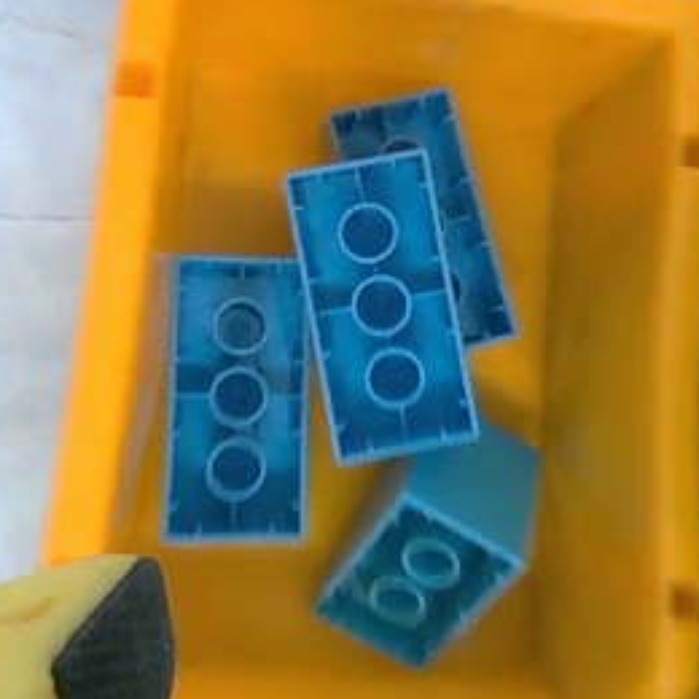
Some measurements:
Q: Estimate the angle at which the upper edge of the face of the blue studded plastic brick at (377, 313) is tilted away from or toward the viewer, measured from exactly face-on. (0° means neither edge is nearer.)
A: 1° toward
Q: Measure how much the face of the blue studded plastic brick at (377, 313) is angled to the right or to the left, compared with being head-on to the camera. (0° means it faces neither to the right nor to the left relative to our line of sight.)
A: 5° left
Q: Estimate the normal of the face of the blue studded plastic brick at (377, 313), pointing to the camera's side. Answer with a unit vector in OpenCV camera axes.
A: (-0.11, 0.06, -0.99)
